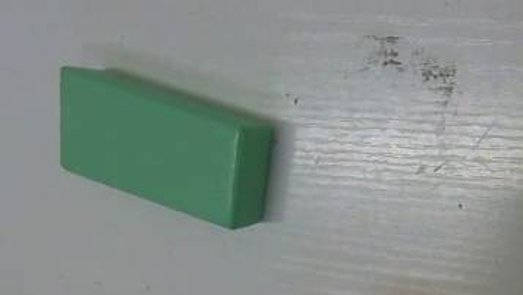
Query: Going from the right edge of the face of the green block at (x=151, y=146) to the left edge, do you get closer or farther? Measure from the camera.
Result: farther
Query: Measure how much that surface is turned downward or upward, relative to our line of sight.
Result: down by 6 degrees
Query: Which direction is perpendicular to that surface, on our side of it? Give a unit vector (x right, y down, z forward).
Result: (-0.55, 0.06, -0.83)
